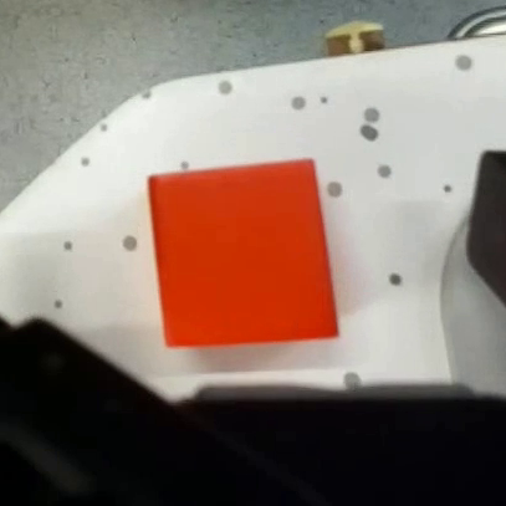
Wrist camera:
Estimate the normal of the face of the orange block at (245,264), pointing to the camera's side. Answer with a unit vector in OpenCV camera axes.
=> [-0.06, 0.12, -0.99]
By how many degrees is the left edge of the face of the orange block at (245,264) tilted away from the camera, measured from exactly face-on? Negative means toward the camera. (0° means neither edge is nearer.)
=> 4
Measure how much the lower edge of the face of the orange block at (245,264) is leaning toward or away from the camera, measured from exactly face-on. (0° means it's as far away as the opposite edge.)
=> away from the camera by 8 deg
